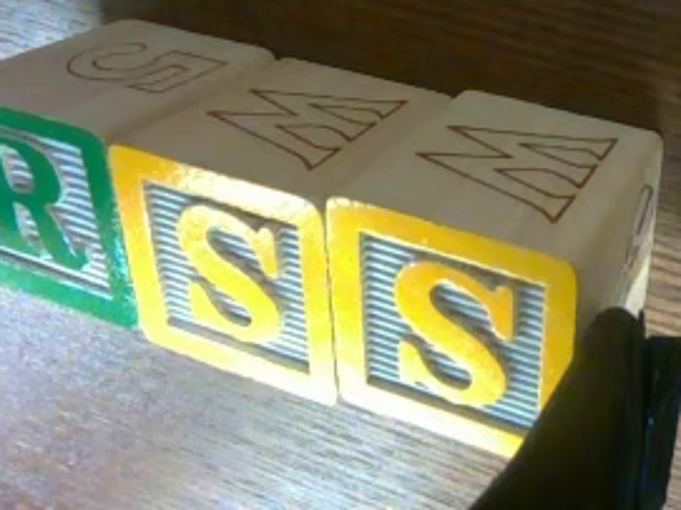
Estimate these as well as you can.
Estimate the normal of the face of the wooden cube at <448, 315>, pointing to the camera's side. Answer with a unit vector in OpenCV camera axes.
x=-0.55, y=0.50, z=-0.66
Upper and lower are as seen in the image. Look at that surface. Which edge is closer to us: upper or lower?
Upper
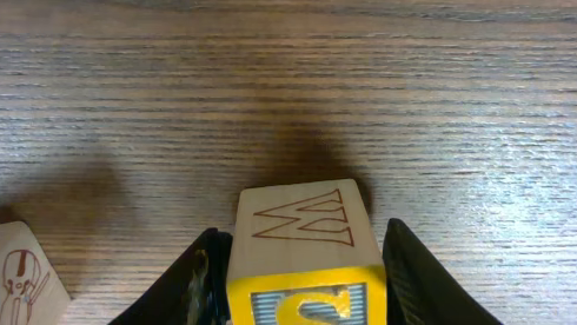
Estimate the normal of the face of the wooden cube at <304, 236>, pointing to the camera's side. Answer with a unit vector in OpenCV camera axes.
x=-0.08, y=-0.83, z=-0.54
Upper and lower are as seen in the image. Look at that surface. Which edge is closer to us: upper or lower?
Lower
